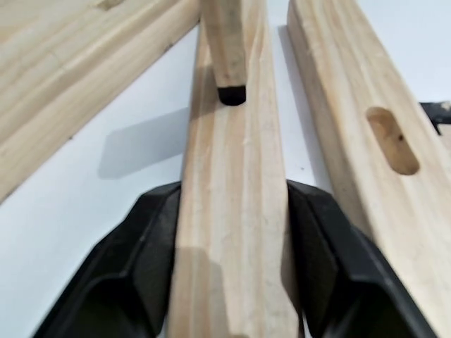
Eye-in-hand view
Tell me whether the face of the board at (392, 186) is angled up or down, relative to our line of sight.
Up.
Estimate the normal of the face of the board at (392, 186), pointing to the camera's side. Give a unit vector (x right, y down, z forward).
(0.01, -0.45, -0.89)
